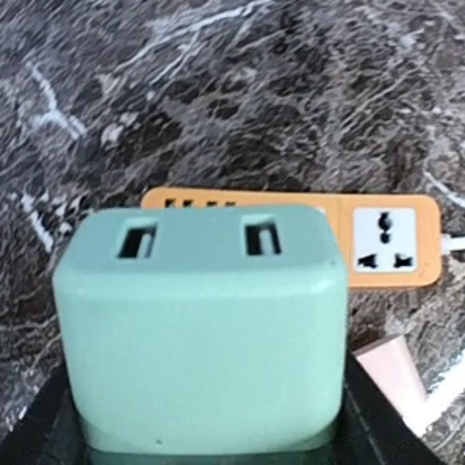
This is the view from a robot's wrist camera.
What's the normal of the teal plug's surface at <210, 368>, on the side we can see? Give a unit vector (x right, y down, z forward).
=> (0.03, 0.40, -0.91)
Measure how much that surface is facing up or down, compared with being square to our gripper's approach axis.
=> 15° up
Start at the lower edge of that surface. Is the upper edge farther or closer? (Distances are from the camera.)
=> closer
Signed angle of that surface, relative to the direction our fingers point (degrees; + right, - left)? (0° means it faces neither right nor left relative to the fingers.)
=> -1
